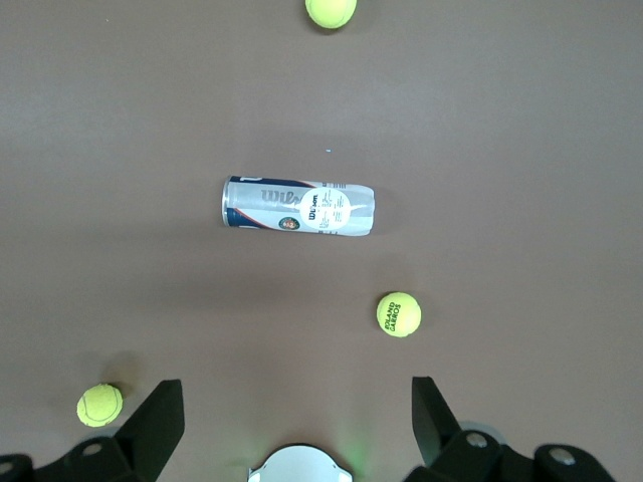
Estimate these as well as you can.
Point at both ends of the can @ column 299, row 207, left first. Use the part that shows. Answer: column 222, row 200 and column 374, row 213
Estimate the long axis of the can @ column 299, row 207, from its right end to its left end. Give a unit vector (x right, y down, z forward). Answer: (-1.00, -0.09, -0.01)
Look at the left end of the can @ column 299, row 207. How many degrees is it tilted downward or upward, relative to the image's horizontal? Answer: 5° up
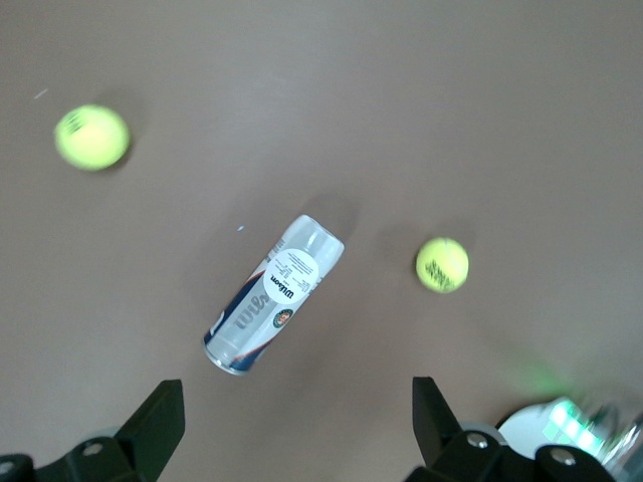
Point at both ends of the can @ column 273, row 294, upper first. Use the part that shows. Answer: column 324, row 227 and column 218, row 366
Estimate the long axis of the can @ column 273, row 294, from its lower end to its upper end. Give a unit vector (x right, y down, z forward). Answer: (0.61, -0.79, -0.06)
